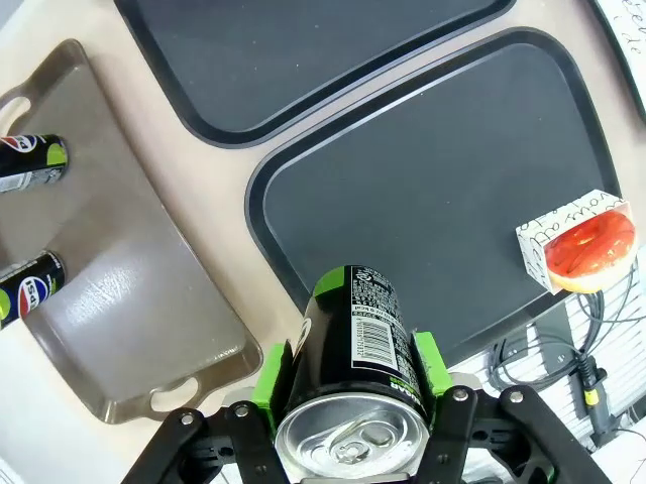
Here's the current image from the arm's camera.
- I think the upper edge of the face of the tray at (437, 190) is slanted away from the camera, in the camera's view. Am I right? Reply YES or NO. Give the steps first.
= Normal (right, down, forward): (-0.04, 0.29, -0.96)
Result: NO
